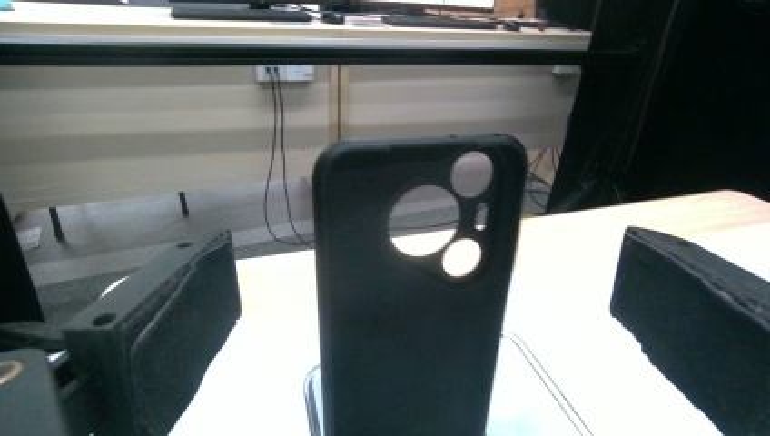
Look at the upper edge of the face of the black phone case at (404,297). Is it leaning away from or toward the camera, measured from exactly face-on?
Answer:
toward the camera
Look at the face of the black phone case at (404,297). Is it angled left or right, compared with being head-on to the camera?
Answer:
right
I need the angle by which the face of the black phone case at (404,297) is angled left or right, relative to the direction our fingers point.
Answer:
right by 19 degrees
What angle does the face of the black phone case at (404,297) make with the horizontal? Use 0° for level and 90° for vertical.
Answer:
74 degrees
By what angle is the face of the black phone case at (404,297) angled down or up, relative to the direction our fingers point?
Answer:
down by 1 degree
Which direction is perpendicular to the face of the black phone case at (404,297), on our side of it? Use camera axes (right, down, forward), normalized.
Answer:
[0.32, 0.32, -0.89]
